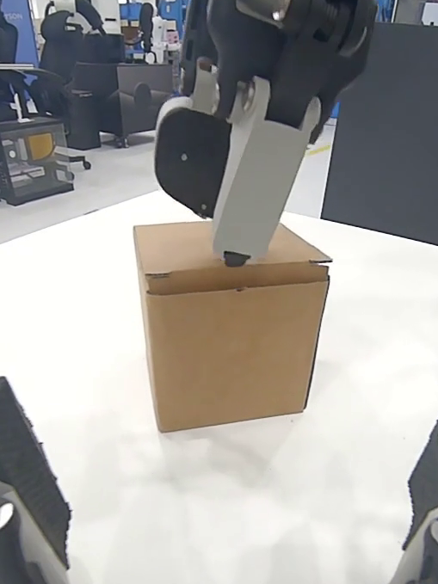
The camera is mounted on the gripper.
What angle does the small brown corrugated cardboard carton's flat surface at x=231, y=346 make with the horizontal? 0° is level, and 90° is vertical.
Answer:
89°
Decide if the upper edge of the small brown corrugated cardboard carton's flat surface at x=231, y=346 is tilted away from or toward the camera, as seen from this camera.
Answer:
toward the camera
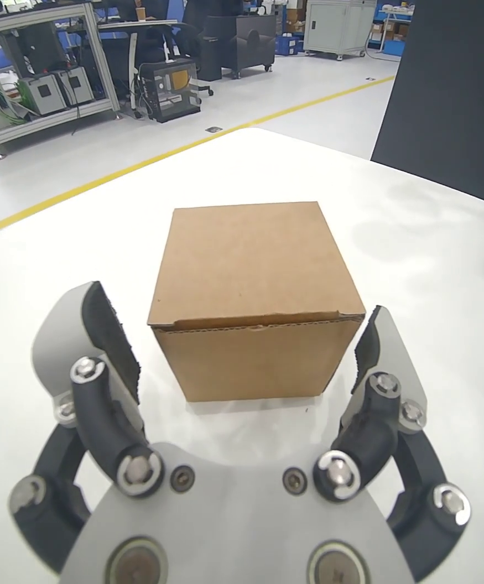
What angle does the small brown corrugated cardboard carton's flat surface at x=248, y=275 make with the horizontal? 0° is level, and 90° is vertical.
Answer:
0°
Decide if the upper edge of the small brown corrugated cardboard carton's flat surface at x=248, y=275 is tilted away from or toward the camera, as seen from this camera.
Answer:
away from the camera
